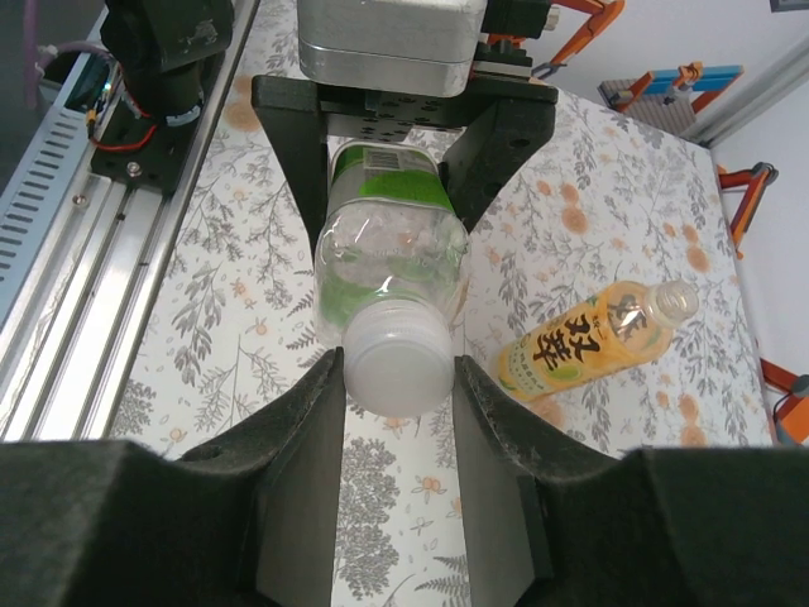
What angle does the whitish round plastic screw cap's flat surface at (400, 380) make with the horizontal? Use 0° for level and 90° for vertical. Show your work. Normal (right, down, forward): [0.06, 0.47, -0.88]
Up: [0.34, -0.37, -0.86]
Result: 53 deg
